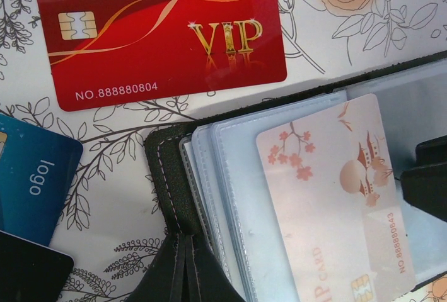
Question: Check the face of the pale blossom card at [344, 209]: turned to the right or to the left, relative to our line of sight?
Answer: Right.

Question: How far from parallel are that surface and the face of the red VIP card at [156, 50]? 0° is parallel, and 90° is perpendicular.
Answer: 2°.

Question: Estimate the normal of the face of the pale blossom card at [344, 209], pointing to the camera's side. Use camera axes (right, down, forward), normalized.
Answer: [0.39, 0.07, -0.92]

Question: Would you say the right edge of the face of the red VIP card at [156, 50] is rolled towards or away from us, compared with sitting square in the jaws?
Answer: Away.

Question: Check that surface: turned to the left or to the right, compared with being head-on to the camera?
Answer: Right.

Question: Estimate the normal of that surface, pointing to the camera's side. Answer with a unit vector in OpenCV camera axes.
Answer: [0.41, 0.04, -0.91]

